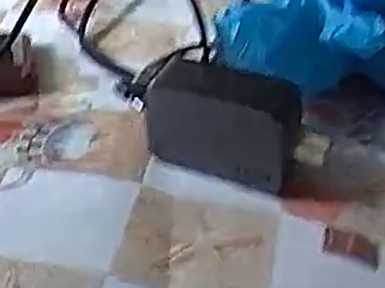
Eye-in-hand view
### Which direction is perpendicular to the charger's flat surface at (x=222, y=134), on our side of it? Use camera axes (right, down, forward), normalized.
(-0.35, 0.40, -0.85)

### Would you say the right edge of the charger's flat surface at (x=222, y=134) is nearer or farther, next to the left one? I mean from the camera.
nearer

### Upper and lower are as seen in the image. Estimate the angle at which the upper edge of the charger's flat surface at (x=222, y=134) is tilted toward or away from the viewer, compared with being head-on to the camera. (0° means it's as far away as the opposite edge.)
24° toward

